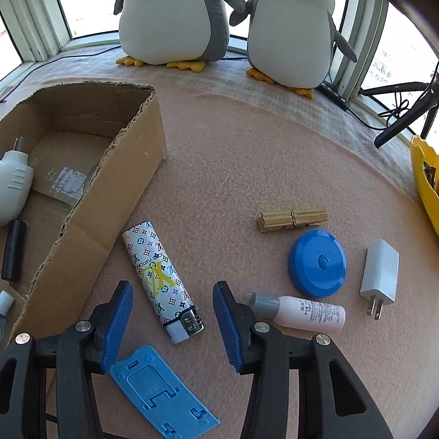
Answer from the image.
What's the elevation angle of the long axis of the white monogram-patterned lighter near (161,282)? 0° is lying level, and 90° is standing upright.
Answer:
1°
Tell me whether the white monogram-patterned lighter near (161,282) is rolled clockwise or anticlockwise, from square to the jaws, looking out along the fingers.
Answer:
anticlockwise
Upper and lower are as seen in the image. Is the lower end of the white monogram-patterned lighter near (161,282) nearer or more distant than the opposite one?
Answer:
nearer
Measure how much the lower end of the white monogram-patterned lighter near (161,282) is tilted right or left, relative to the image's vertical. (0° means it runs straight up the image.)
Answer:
right by 28°
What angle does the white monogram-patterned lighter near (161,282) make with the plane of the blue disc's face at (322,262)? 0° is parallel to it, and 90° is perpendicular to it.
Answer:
1°
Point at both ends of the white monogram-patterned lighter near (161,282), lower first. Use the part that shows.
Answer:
(190,337) and (133,226)
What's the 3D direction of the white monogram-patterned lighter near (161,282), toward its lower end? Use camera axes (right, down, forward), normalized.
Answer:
(0.53, 0.80, -0.28)
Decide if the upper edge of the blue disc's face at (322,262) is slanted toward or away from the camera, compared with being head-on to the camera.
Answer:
away from the camera
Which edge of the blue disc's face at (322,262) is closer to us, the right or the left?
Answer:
the left edge
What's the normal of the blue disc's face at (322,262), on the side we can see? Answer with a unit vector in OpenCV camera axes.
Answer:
(0.12, -0.42, -0.90)
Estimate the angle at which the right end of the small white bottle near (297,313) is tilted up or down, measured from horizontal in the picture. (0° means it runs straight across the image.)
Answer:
down by 14°
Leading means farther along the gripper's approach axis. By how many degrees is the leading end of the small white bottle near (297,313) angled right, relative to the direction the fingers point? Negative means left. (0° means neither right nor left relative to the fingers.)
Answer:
-69
